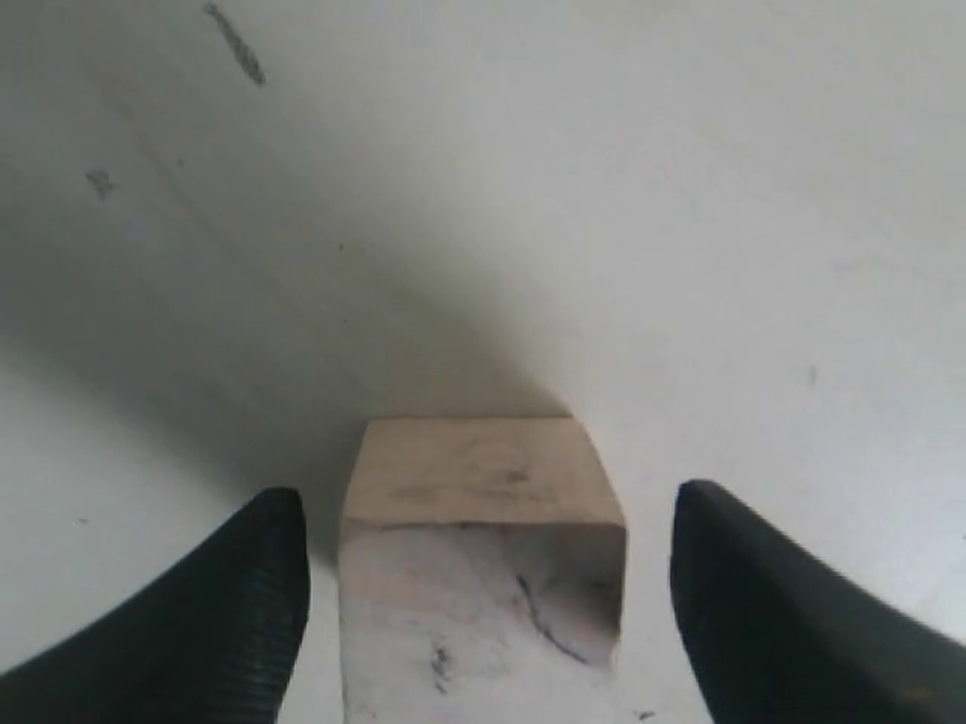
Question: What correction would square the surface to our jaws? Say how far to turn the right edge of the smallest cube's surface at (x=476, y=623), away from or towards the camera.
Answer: turn it 1 degree towards the camera

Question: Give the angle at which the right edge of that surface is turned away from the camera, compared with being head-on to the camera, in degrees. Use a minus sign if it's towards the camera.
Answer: 2

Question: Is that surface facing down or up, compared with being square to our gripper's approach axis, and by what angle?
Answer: 5 degrees up

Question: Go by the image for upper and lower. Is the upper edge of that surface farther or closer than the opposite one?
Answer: closer

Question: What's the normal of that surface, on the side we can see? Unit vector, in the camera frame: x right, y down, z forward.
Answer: (0.04, 0.30, -0.95)

